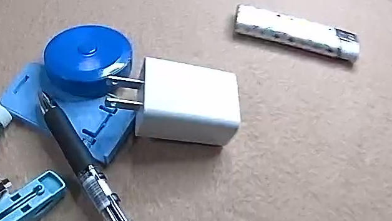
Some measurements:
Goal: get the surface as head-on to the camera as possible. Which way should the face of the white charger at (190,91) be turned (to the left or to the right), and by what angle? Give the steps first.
Normal (right, down, forward): x=0.32, y=-0.52, z=-0.79
Result: turn it left by 22 degrees

